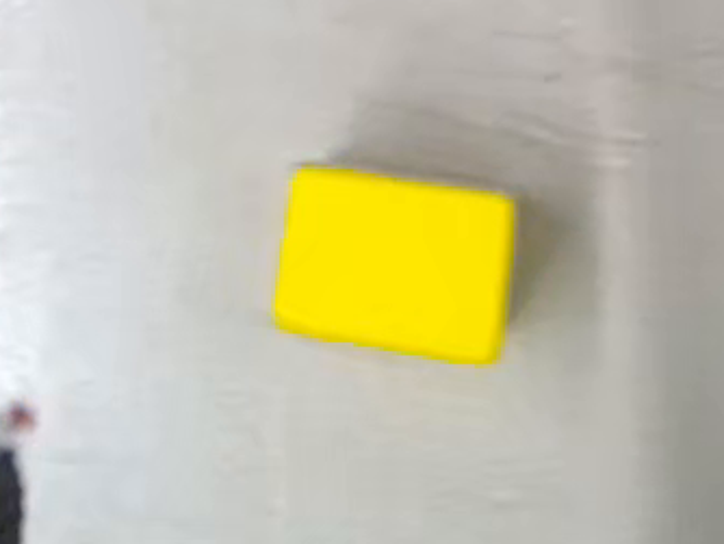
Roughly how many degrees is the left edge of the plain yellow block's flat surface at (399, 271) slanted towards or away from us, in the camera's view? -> Away by 4°
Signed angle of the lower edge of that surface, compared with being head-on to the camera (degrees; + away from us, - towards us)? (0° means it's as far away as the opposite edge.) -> 4
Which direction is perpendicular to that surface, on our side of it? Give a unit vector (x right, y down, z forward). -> [-0.10, 0.07, -0.99]
